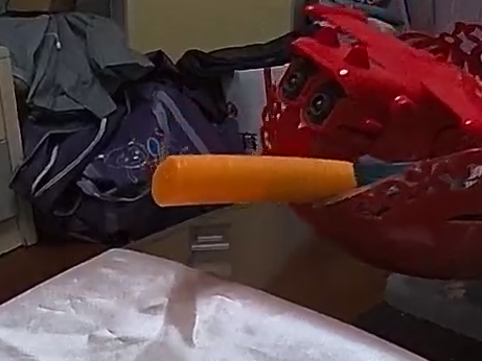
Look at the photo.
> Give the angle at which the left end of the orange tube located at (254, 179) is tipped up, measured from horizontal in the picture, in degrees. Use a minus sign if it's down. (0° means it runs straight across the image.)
1
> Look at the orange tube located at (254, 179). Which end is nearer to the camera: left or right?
Left.
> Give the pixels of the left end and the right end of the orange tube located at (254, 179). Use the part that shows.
(153, 181) and (356, 183)
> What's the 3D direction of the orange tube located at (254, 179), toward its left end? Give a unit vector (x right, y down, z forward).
(-0.89, -0.02, -0.46)
